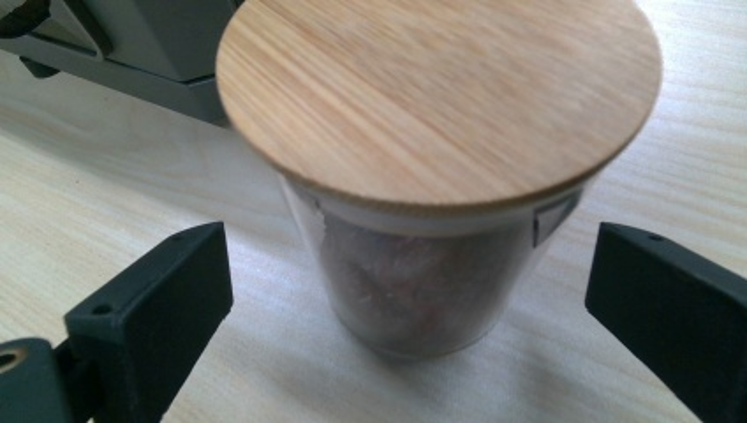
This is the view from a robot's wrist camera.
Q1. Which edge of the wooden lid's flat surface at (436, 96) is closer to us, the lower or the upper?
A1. the lower edge

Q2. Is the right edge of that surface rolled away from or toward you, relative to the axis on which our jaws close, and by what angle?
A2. 3 degrees toward me

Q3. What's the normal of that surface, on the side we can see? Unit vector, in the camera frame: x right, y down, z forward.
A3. x=-0.05, y=-0.52, z=-0.85

